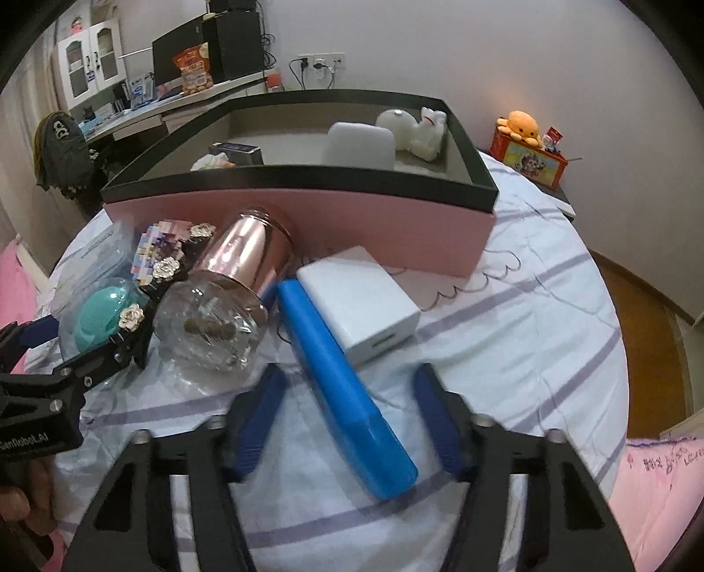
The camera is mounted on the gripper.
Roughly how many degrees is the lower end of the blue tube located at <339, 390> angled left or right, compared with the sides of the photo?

28° right

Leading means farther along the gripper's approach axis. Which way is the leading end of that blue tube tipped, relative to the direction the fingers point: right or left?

left

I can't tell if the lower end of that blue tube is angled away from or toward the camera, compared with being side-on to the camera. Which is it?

toward the camera

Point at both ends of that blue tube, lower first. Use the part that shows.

<398, 495> and <285, 281>

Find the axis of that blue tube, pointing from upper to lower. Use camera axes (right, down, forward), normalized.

x=0.47, y=0.71, z=-0.52

